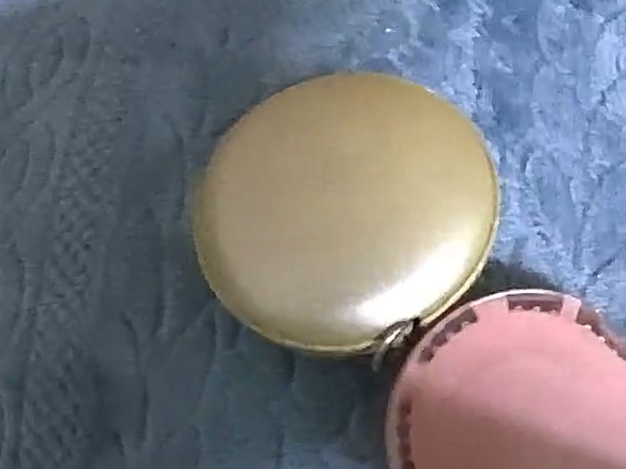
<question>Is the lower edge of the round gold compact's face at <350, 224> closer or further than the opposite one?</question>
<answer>Closer.</answer>
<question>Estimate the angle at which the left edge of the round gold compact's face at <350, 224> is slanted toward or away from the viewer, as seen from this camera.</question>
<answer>Away by 5 degrees.</answer>
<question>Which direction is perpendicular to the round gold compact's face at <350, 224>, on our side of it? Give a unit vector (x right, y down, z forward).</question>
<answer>[-0.15, -0.32, -0.94]</answer>
